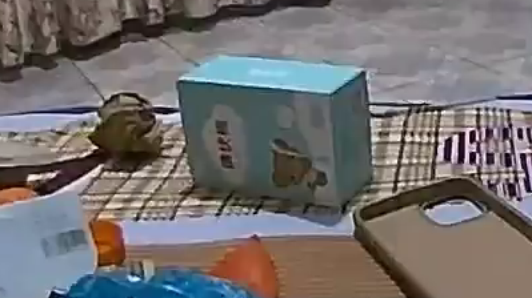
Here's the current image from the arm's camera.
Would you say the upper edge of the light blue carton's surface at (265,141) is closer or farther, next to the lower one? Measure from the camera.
Closer

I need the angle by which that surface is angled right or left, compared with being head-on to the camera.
Left by 34°

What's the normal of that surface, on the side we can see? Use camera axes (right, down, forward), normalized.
[-0.53, 0.35, -0.77]

